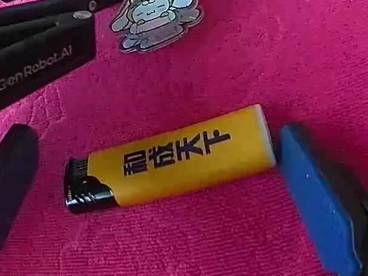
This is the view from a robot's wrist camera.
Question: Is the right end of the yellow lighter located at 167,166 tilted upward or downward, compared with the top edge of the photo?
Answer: Up

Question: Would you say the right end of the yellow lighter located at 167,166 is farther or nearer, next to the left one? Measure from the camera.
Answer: Nearer

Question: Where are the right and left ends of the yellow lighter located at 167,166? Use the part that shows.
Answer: 271,136 and 61,188

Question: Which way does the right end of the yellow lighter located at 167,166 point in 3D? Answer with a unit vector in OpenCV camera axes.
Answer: [0.94, -0.26, -0.22]

